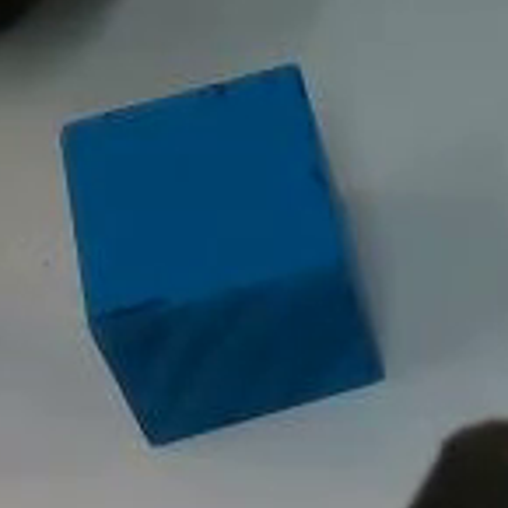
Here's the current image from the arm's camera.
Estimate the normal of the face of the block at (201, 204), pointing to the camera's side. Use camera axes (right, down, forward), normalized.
x=-0.20, y=-0.55, z=-0.81
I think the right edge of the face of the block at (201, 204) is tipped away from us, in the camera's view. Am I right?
no
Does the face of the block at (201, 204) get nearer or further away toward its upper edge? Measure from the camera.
further away
